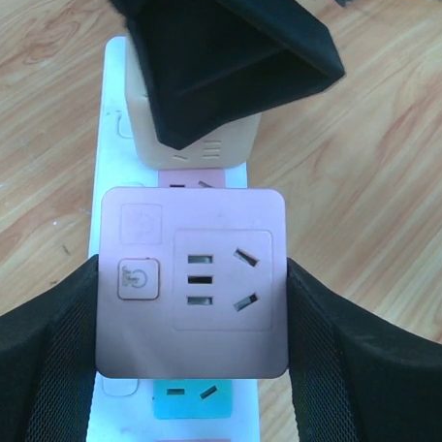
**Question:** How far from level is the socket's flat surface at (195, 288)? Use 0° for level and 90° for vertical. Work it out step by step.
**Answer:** Normal (right, down, forward): [0.07, -0.24, -0.97]
Up: [0.10, -0.32, -0.94]
Result: 5 degrees.

